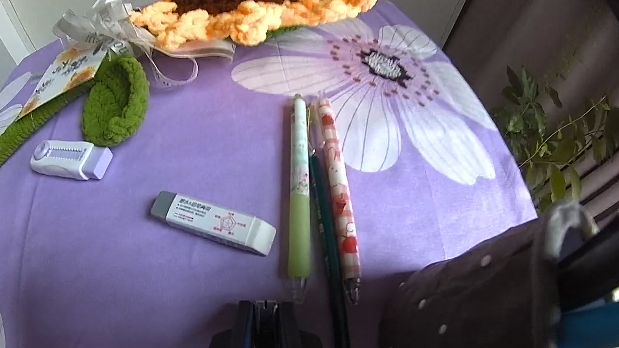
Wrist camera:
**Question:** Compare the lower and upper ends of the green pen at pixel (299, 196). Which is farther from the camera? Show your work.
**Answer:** Ends: upper (298, 94); lower (297, 298)
Axis, lower to upper (right, down, forward): x=-0.02, y=-0.86, z=0.52
Result: upper

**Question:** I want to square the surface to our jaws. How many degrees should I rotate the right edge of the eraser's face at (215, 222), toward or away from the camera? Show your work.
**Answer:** Normal (right, down, forward): x=0.17, y=-0.48, z=-0.86
Line between the fingertips: x=0.99, y=0.03, z=0.15
Result: turn it toward the camera by 1 degree

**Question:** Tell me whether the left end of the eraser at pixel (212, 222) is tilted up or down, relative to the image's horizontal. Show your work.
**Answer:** Ends: left (153, 201); right (273, 243)
Result: up

